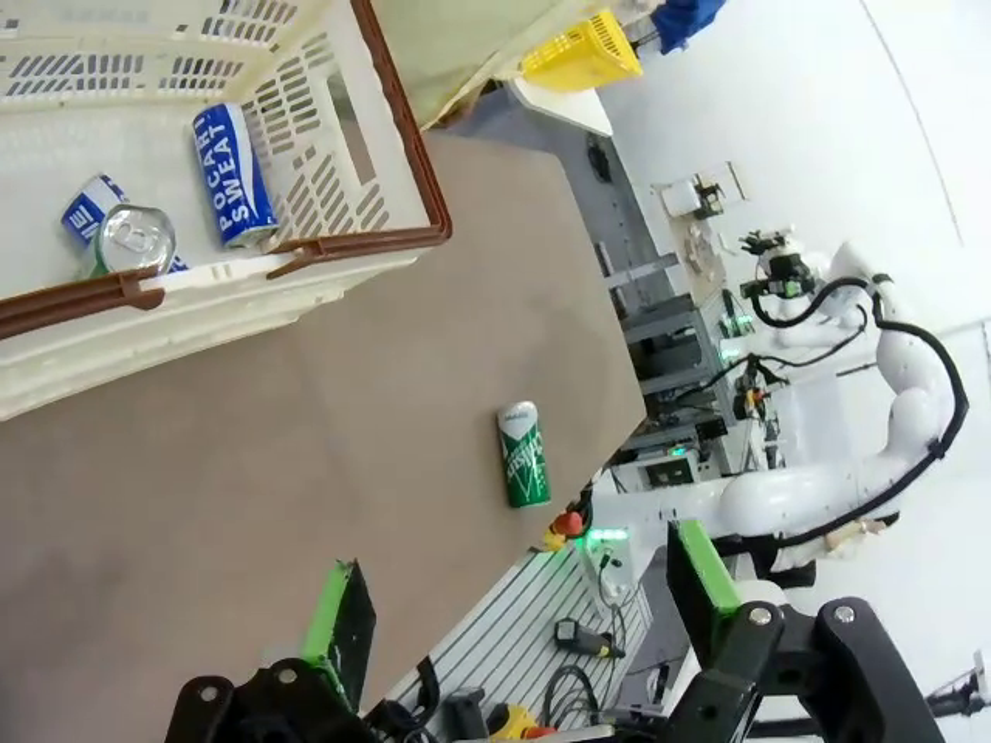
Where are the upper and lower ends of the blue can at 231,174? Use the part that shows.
212,106 and 253,242
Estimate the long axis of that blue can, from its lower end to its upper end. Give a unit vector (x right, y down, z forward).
[-0.35, -0.93, -0.13]
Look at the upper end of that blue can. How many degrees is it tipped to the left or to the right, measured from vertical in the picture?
17° left
